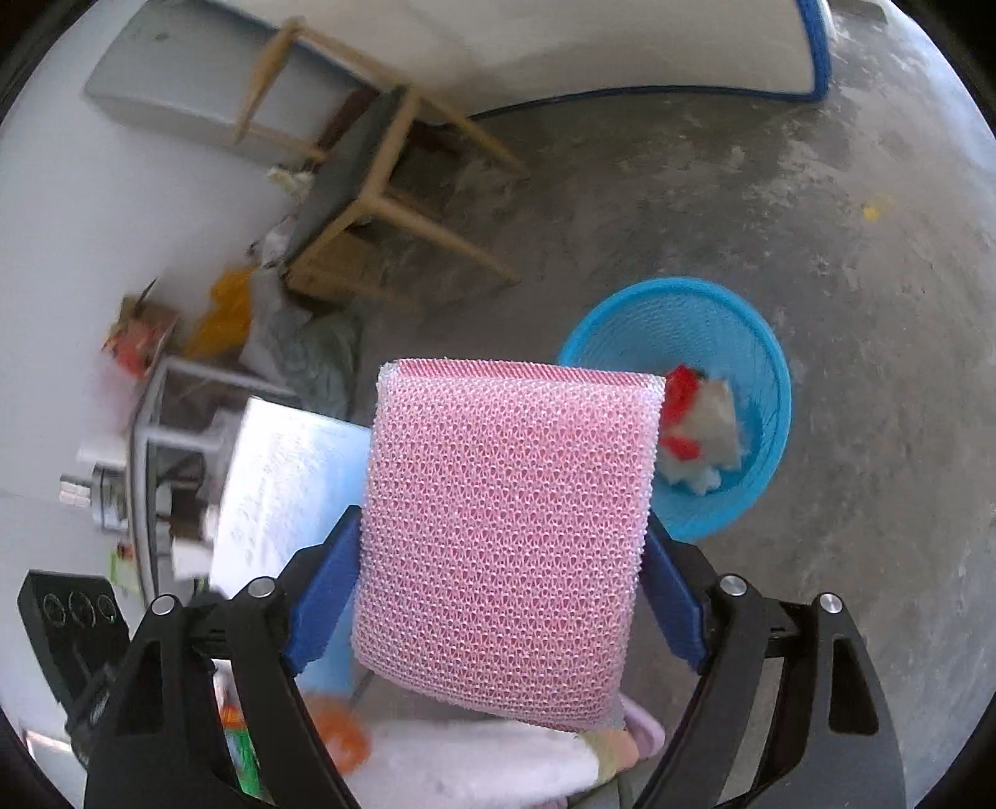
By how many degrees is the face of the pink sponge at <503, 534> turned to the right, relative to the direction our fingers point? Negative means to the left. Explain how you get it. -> Normal (right, down, forward): (-0.17, -0.20, -0.96)
Fingers: (-0.01, -0.24, 0.97)
Result: -12
